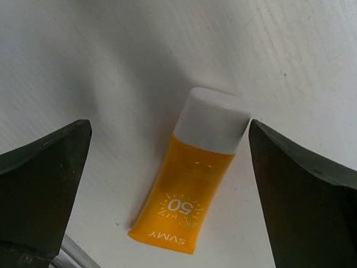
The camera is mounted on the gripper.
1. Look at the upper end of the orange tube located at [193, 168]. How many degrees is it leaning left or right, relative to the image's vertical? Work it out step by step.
Ends: upper [227, 93]; lower [155, 251]
Result: 25 degrees right
